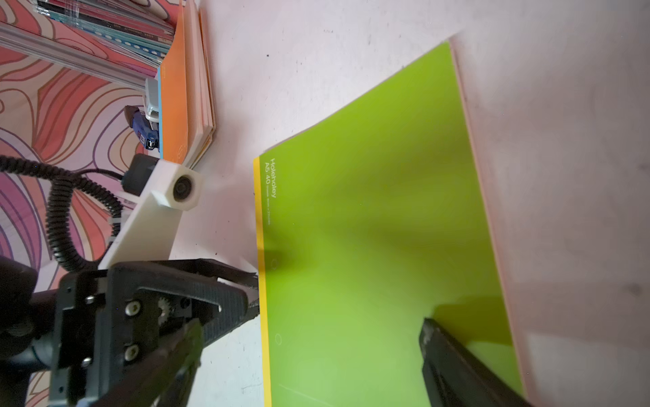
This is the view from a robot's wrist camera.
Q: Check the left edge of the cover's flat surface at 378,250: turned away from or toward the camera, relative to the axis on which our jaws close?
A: Away from the camera.
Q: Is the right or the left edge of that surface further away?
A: The left edge.
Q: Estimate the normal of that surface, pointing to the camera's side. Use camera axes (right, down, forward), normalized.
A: (-0.66, -0.04, -0.75)
